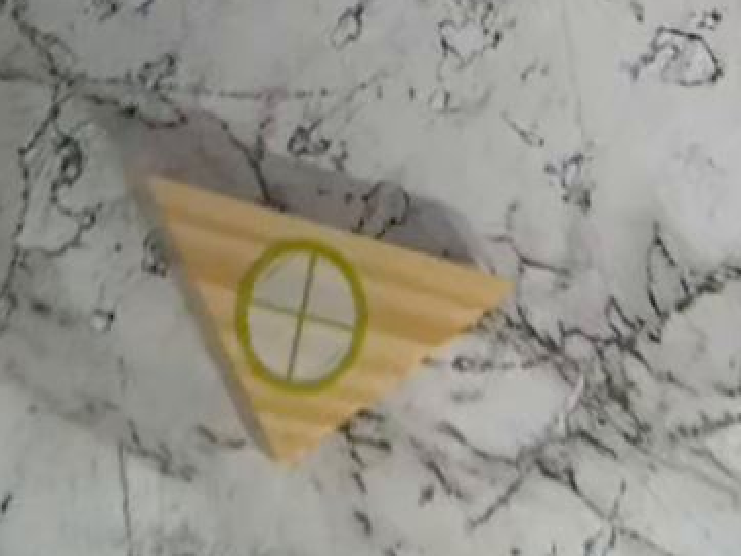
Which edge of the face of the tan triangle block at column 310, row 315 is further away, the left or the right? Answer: The right edge.
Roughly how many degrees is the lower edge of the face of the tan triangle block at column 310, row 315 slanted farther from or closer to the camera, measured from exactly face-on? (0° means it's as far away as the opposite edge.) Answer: 2 deg farther from the camera.
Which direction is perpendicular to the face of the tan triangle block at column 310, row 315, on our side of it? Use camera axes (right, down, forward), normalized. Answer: [0.32, 0.01, -0.95]
